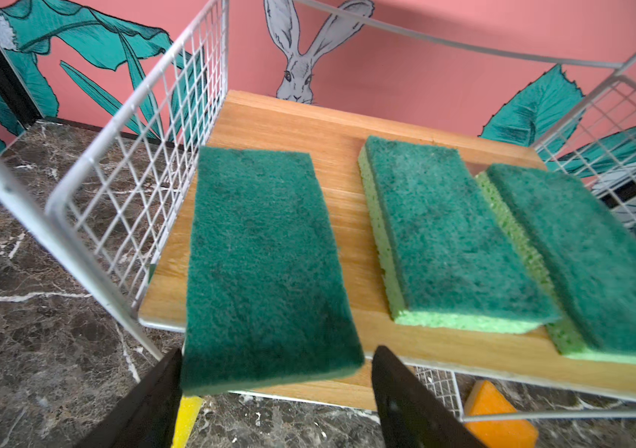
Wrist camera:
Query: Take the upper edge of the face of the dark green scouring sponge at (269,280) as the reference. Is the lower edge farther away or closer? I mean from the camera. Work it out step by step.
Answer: Normal (right, down, forward): (0.24, -0.60, -0.77)
Result: Closer.
